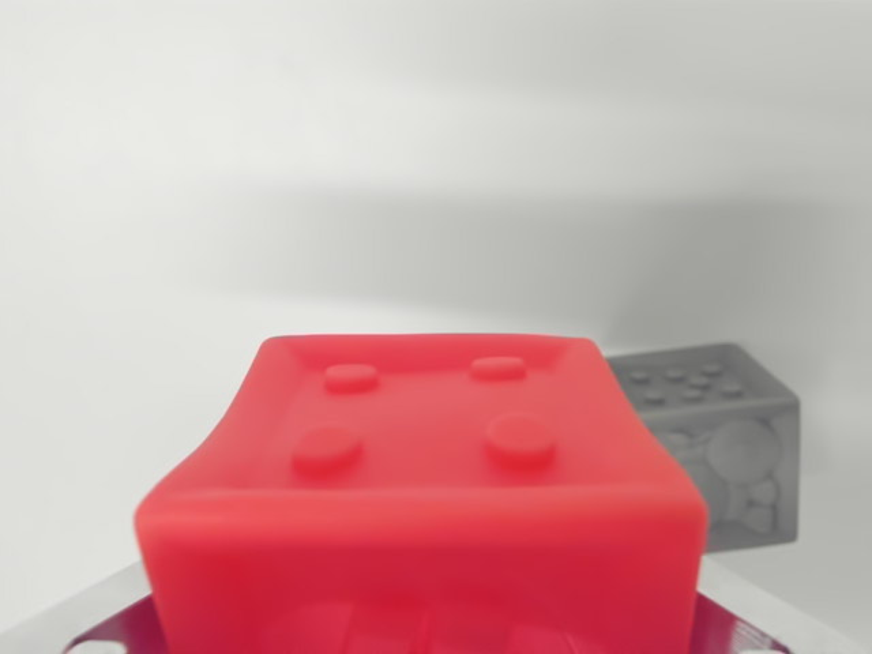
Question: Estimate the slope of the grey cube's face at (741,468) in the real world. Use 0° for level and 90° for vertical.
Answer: 5°.

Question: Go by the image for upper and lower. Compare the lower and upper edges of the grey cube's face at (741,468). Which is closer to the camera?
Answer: Upper.

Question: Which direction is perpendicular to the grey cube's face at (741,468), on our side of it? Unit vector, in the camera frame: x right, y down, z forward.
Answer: [-0.09, 0.34, -0.94]

